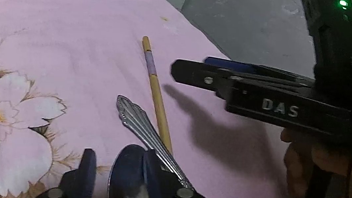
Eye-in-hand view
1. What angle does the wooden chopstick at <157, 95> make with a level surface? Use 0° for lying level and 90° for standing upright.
1 degree
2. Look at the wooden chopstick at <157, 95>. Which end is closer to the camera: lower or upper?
Lower
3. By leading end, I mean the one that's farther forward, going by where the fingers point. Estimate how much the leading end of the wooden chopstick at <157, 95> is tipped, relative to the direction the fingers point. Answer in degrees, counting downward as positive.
-36
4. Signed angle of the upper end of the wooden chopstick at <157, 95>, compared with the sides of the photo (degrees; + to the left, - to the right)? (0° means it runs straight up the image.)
11
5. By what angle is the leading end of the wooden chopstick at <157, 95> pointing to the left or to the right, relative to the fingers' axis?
Left by 2 degrees
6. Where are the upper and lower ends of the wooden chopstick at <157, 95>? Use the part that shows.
<144, 36> and <167, 154>
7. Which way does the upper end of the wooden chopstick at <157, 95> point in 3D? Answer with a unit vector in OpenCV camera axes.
[-0.20, -0.76, 0.62]
